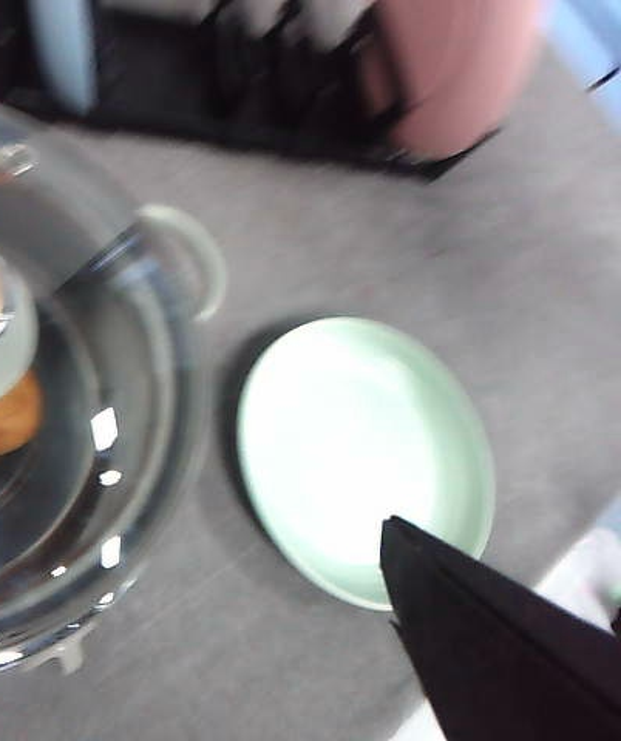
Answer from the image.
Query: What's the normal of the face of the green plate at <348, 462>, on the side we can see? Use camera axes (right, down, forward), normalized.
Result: (0.53, -0.32, -0.78)
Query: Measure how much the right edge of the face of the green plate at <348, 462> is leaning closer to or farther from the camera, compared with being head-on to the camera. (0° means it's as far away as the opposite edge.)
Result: 36° farther
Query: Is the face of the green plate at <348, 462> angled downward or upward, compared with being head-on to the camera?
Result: Up
